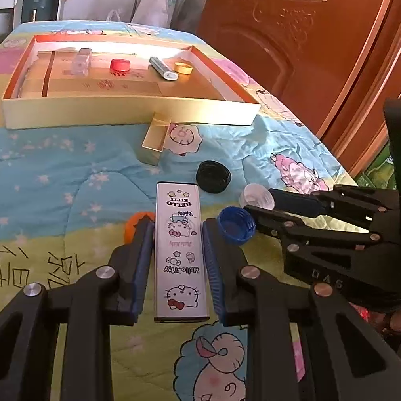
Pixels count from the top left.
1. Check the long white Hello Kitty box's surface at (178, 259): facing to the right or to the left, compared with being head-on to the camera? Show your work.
Normal (right, down, forward): [0.20, -0.55, -0.81]
Result: To the right.
